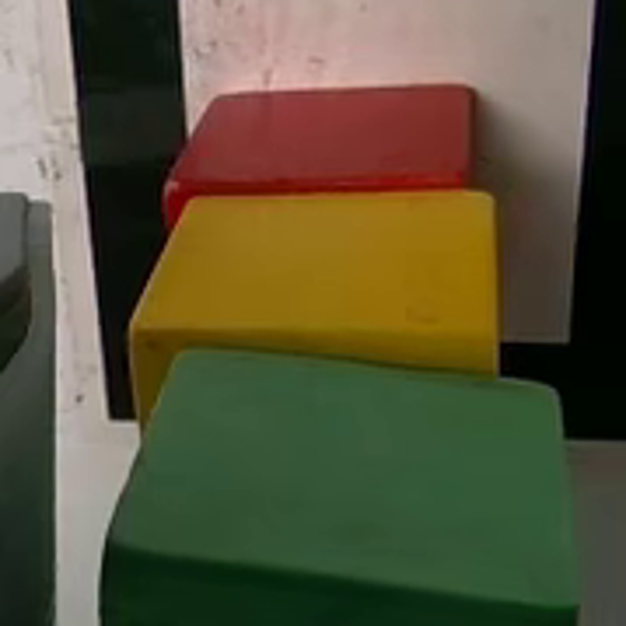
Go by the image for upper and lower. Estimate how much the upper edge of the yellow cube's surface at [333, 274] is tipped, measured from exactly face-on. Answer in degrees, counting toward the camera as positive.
-64
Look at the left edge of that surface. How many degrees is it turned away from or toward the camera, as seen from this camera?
4° away
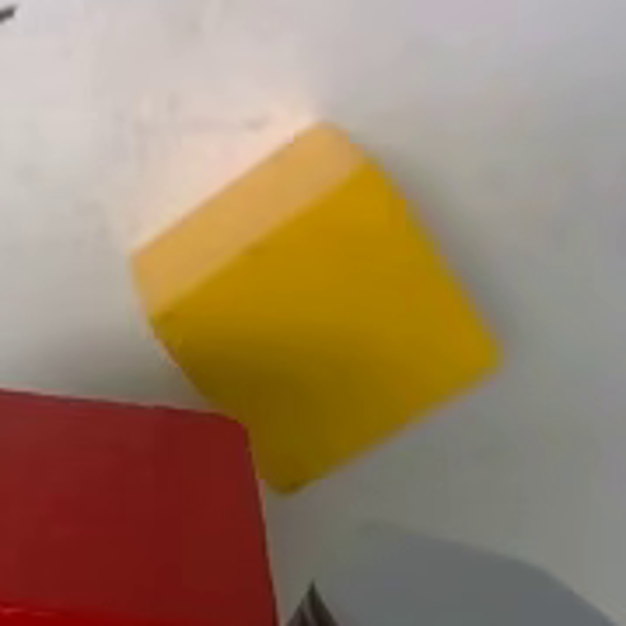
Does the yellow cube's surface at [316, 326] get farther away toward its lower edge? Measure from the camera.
Yes
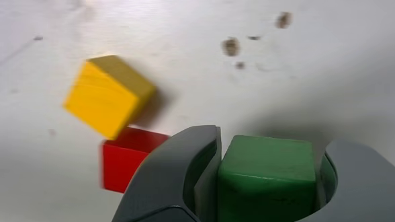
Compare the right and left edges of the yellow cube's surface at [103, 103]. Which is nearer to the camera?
Right
